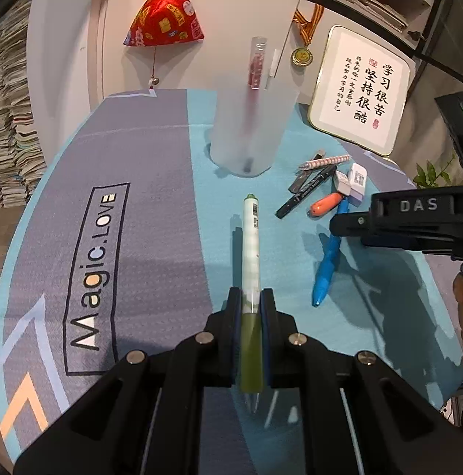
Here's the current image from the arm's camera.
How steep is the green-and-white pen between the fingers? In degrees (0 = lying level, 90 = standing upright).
8 degrees.
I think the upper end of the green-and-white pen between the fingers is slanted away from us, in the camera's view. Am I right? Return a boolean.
True
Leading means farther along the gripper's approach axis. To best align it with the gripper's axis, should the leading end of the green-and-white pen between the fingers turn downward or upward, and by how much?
Turn it 46 degrees down.
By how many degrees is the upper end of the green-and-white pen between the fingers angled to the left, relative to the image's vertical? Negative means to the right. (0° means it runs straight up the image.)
0
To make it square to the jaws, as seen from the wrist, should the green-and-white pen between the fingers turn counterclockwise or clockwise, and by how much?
Turn it 1 degree CW.
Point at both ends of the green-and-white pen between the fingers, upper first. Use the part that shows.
250,194 and 252,412
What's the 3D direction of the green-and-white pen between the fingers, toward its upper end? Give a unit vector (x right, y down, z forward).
(0.04, -0.87, 0.49)
